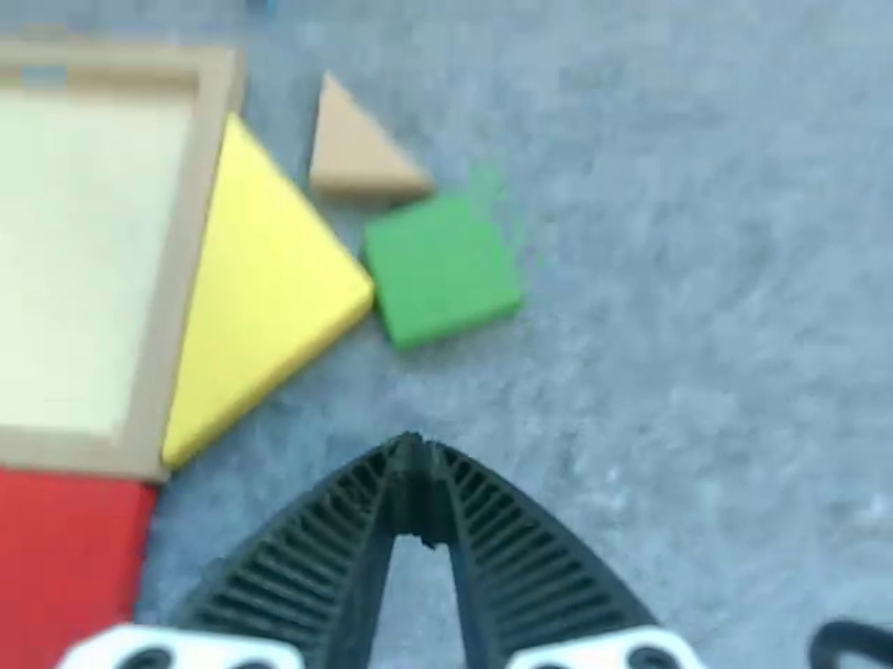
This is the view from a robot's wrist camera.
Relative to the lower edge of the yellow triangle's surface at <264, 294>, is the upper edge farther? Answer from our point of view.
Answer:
yes
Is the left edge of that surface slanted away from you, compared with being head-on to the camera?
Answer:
yes
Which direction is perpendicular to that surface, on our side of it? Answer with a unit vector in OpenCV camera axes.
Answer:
x=-0.12, y=-0.26, z=-0.96
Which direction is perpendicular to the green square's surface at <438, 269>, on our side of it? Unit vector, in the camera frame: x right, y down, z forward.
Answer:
x=-0.09, y=-0.26, z=-0.96
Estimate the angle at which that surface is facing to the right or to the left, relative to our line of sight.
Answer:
left by 6 degrees
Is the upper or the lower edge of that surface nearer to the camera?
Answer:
lower
